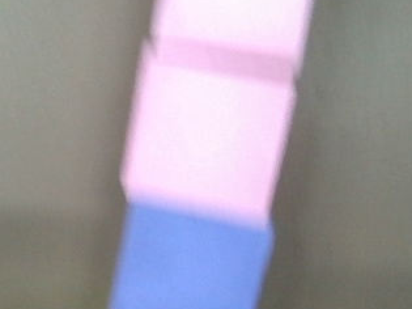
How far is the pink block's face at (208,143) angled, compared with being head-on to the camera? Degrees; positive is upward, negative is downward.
-1
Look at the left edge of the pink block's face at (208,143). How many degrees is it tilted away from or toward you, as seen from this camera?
1° away
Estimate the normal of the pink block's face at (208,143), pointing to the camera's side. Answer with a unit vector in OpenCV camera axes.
(-0.01, 0.03, -1.00)
